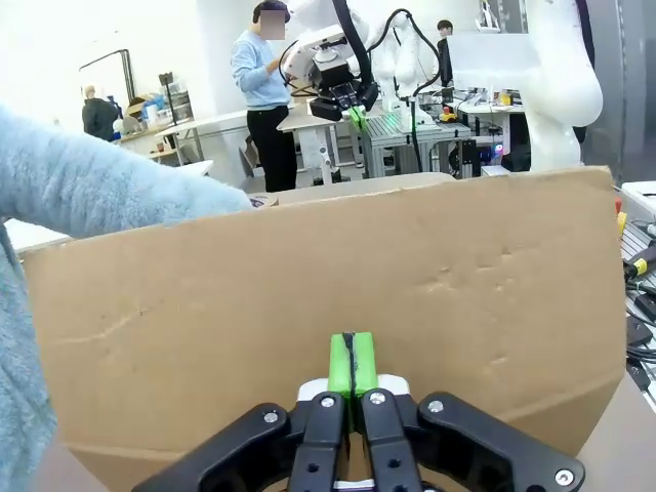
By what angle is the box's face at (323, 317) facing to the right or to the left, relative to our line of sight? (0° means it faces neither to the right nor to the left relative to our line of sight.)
3 deg left
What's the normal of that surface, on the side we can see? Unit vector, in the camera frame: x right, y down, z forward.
[-0.04, -0.06, -1.00]
